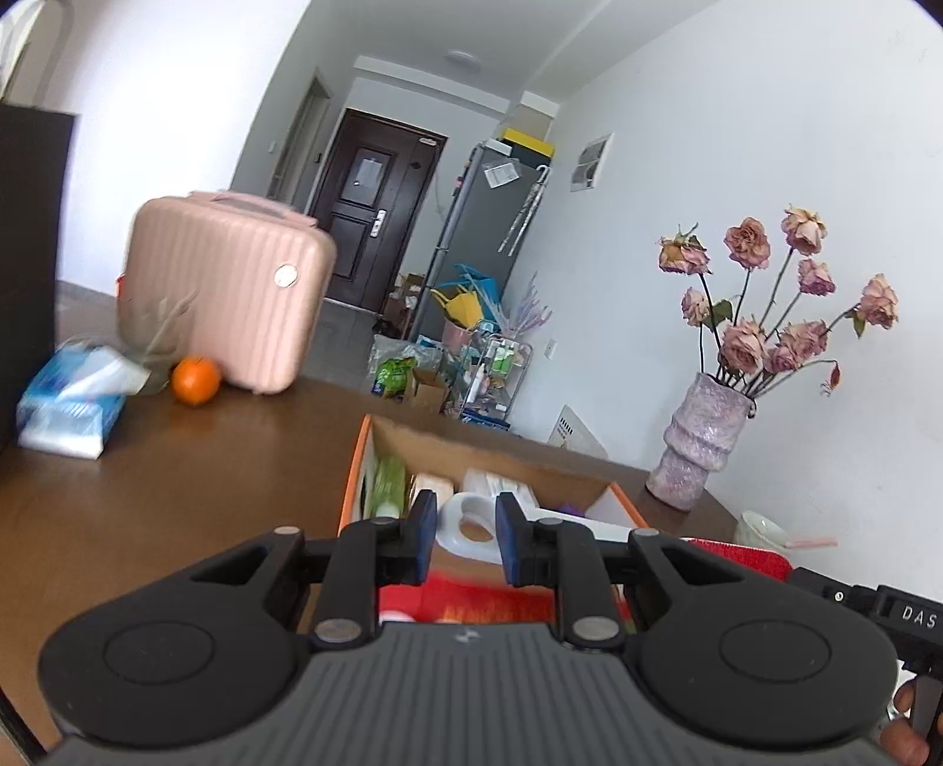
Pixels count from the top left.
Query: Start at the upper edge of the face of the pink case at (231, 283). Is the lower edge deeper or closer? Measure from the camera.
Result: Deeper
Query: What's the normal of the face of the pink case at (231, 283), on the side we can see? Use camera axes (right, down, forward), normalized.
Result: [0.20, 0.36, -0.91]
